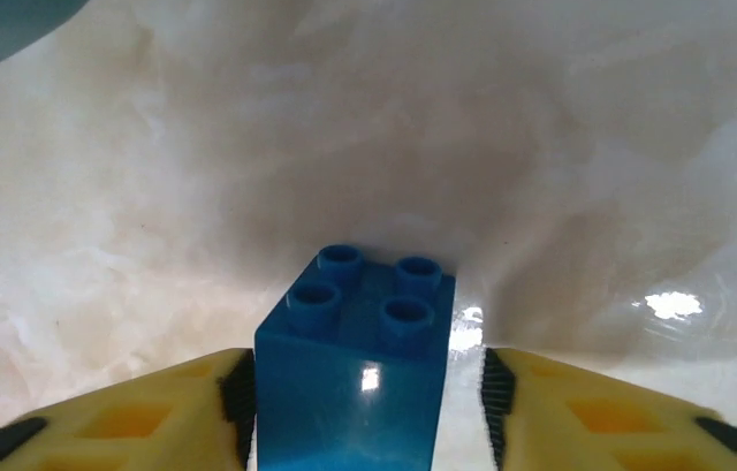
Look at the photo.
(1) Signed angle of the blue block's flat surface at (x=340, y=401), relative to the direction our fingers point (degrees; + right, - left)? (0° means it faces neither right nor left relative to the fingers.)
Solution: -12
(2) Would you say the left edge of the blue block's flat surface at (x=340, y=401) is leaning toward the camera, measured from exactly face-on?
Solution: no
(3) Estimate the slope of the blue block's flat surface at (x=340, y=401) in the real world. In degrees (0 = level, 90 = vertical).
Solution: 2 degrees
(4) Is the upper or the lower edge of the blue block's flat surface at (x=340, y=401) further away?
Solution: lower
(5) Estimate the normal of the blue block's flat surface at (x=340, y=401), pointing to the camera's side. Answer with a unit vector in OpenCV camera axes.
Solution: [-0.21, 0.37, -0.91]
